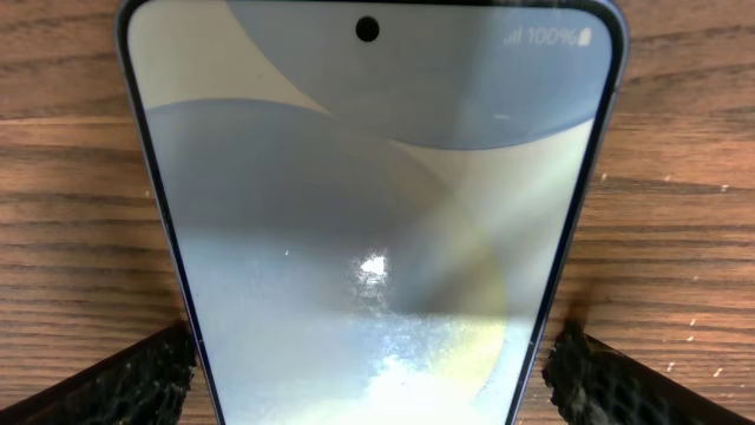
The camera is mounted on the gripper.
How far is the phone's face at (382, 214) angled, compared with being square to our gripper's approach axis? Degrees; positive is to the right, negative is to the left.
0
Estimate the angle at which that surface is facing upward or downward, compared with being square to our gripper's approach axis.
down by 3 degrees
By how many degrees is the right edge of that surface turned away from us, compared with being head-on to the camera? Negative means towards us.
0
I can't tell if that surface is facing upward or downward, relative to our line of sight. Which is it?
down
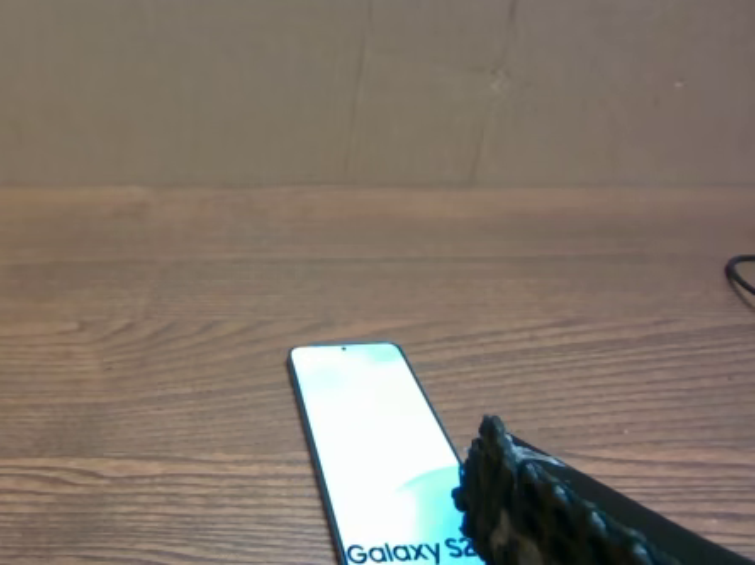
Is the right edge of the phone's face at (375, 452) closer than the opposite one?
nope
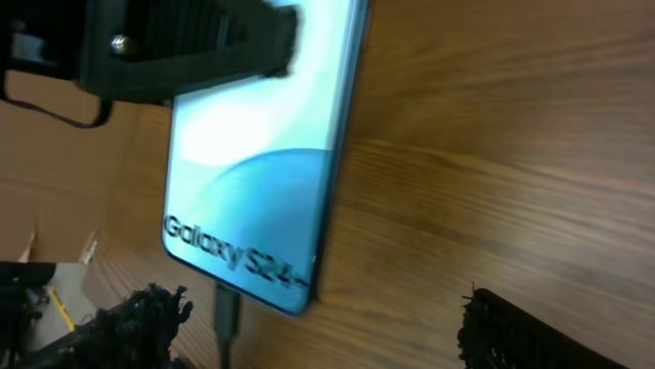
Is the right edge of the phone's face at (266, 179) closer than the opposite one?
yep
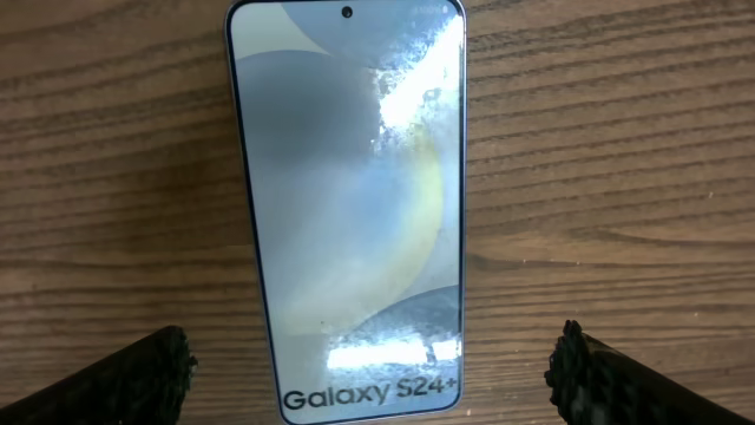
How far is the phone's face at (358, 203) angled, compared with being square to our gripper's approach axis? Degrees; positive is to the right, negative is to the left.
6
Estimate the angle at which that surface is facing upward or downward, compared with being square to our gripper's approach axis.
up by 12 degrees
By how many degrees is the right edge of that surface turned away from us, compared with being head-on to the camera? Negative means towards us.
3
